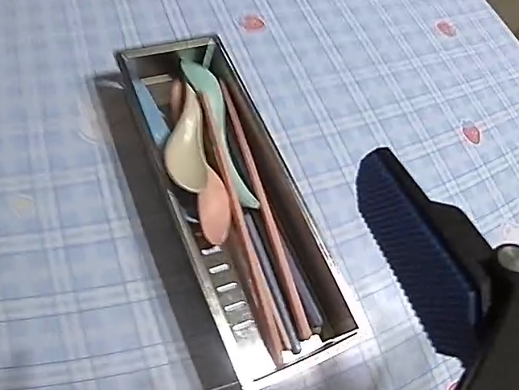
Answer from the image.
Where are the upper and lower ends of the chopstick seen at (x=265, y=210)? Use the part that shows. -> (x=221, y=80) and (x=306, y=339)
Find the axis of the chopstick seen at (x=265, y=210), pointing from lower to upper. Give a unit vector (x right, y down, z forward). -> x=-0.31, y=-0.92, z=0.26
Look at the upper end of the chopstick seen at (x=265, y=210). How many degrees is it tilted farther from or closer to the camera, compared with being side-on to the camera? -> Farther by 14 deg
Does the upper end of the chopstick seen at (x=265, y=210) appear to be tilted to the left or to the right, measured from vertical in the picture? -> Left
